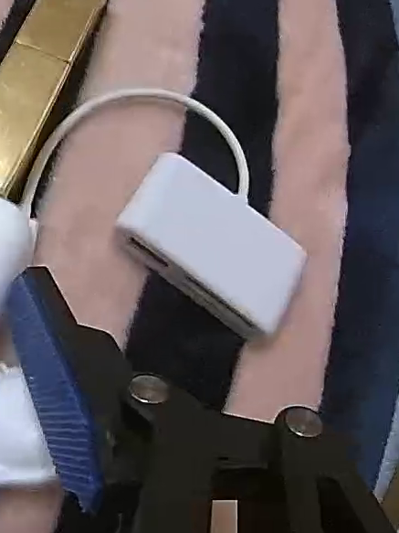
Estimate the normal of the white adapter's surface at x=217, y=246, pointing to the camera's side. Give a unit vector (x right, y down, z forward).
(0.36, -0.28, -0.89)
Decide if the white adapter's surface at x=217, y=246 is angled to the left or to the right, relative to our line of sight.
to the right
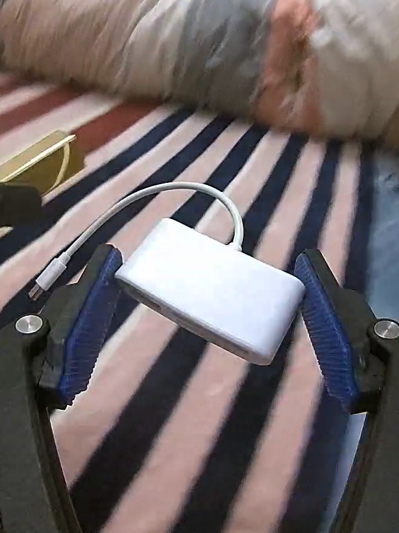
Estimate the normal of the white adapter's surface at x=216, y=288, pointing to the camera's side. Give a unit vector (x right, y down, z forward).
(0.00, -0.48, -0.88)
